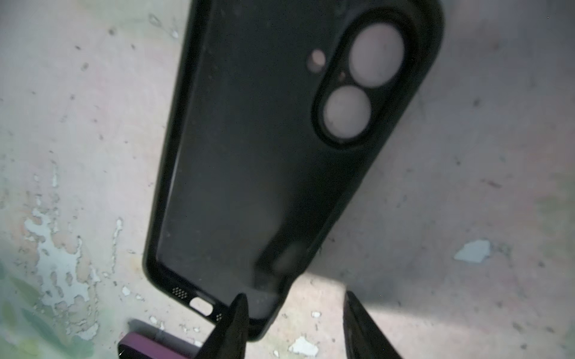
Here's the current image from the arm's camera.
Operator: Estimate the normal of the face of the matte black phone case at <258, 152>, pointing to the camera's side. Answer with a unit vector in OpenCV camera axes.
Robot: (-0.25, 0.31, -0.92)
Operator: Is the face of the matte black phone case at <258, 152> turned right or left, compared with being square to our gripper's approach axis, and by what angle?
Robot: Left by 14 deg
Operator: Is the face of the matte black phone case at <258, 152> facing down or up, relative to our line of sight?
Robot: Down
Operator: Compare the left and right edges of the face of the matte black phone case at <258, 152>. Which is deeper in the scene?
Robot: The left edge
